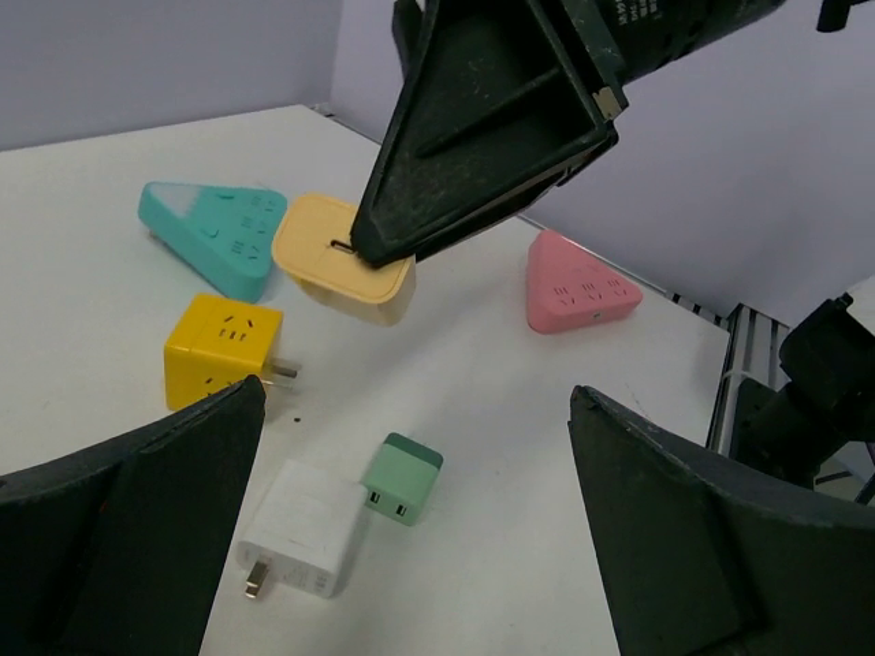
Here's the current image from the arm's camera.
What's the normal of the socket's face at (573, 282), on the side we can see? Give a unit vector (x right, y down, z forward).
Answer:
(0.34, -0.63, -0.70)
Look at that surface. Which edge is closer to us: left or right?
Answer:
left
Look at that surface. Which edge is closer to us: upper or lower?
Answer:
lower
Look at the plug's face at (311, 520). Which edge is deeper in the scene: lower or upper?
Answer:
upper
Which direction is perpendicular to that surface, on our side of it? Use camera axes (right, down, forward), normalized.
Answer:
(0.26, -0.75, -0.61)
